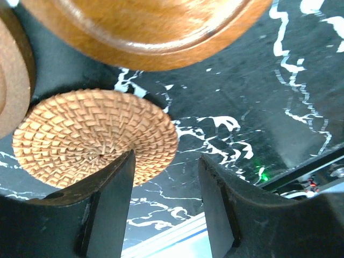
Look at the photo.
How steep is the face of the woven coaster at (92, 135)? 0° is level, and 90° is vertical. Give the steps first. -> Normal (right, down, forward): x=0.20, y=0.69, z=-0.70
Up: x=0.21, y=0.71, z=-0.67
Result: 2 degrees
